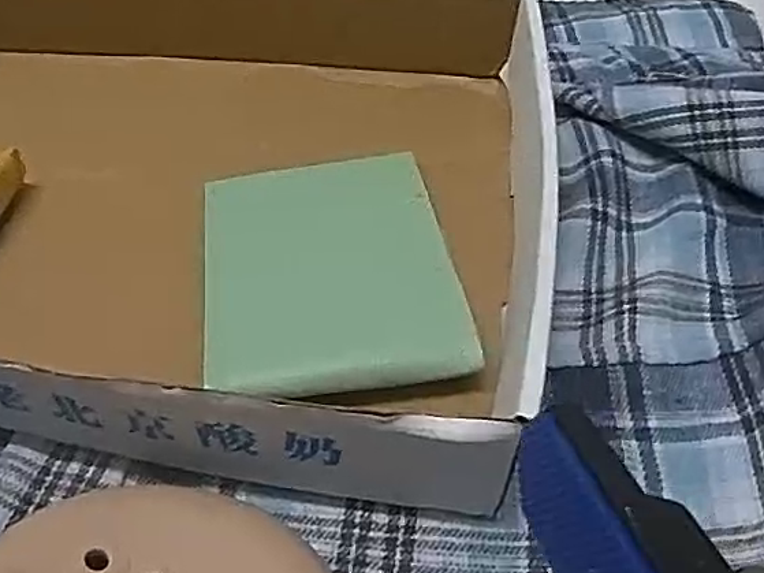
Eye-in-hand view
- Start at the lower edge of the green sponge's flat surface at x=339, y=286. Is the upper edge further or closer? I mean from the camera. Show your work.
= Normal (right, down, forward): [-0.05, -0.74, -0.67]
Result: further
